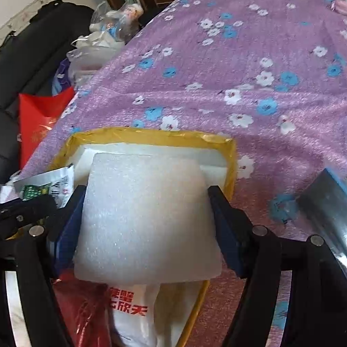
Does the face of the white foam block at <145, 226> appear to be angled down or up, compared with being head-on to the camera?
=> Up.
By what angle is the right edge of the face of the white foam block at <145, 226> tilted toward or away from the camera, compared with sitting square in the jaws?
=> Away by 3 degrees.
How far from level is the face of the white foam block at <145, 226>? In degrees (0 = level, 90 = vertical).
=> 24 degrees.
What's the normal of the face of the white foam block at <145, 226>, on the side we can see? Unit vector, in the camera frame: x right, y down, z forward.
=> [0.15, -0.50, -0.85]
